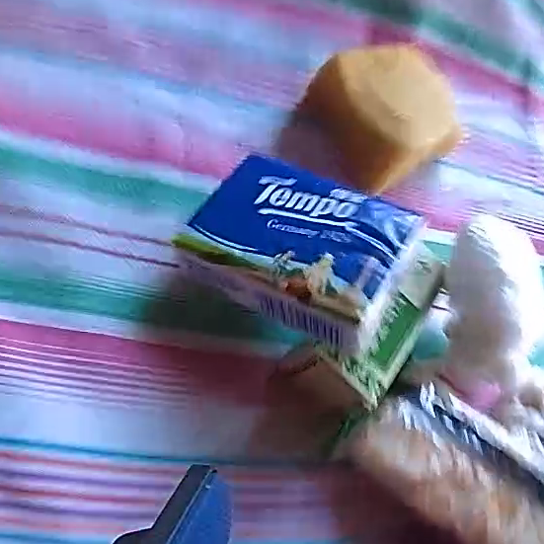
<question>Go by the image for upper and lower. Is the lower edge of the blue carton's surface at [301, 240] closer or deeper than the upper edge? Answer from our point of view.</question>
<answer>closer</answer>
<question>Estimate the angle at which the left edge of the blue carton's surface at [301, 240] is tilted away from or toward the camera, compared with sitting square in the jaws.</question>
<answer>3° toward</answer>
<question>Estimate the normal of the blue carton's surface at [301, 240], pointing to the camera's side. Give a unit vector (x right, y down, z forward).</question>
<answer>x=-0.10, y=-0.60, z=-0.79</answer>
